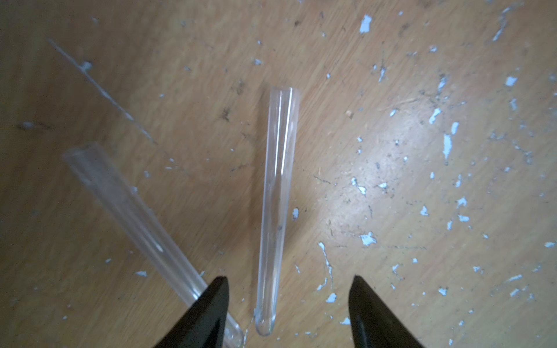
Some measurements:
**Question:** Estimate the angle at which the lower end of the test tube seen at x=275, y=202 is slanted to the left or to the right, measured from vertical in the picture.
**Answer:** to the left by 5°

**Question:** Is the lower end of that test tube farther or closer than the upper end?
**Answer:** farther

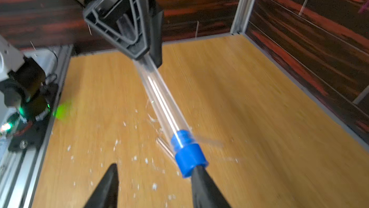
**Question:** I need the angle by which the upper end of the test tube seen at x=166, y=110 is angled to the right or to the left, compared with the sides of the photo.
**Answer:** to the left by 26°

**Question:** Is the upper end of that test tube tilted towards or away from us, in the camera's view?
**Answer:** away from us

